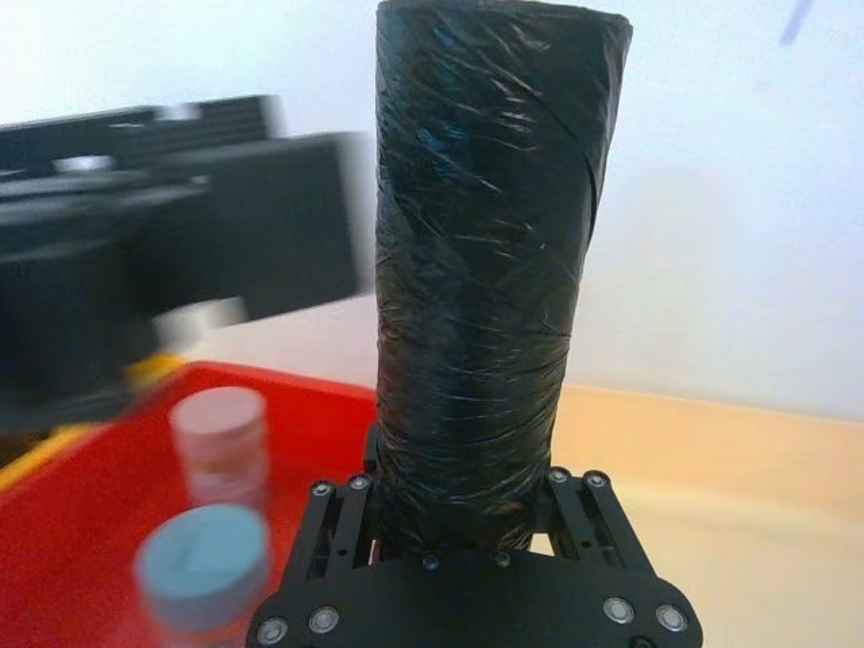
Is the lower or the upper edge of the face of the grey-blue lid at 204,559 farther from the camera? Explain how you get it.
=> Normal (right, down, forward): (0.07, -0.88, -0.47)
Result: upper
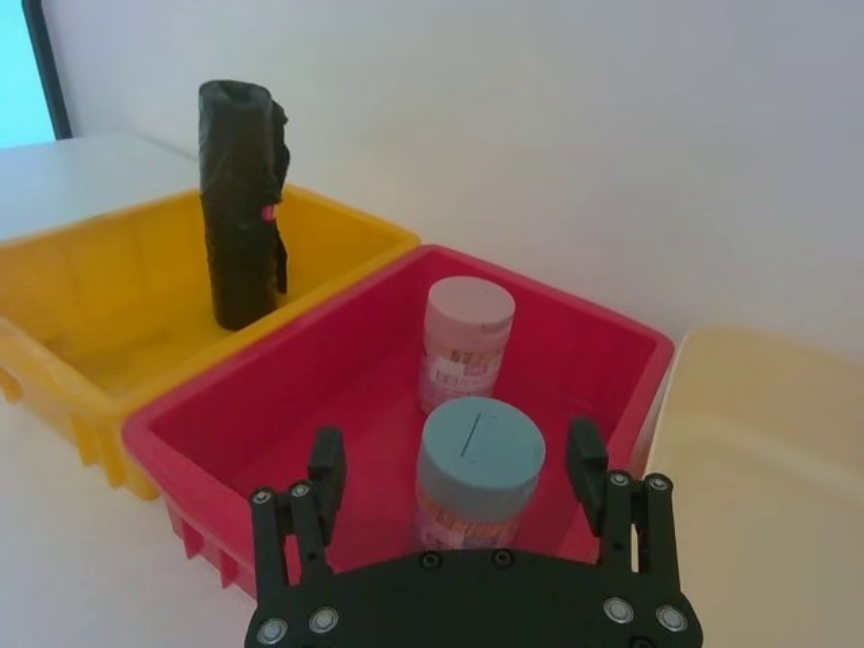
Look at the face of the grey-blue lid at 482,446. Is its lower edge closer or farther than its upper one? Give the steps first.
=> Normal (right, down, forward): (0.12, -0.78, -0.61)
Result: closer
